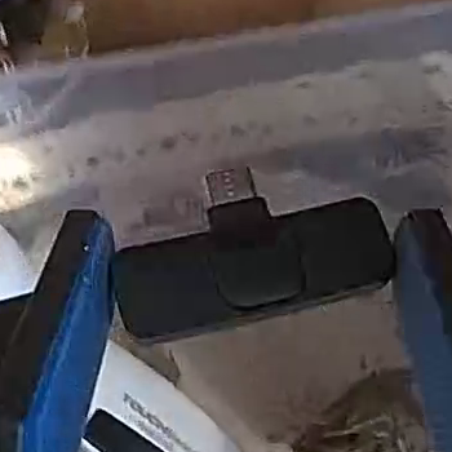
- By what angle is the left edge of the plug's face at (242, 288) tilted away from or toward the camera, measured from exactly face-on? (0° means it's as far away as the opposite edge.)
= 0°
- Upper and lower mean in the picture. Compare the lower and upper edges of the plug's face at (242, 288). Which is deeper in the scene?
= The upper edge
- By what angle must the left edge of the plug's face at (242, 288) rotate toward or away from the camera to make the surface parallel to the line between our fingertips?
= 0°
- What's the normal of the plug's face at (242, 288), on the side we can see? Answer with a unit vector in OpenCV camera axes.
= (-0.01, -0.45, -0.89)
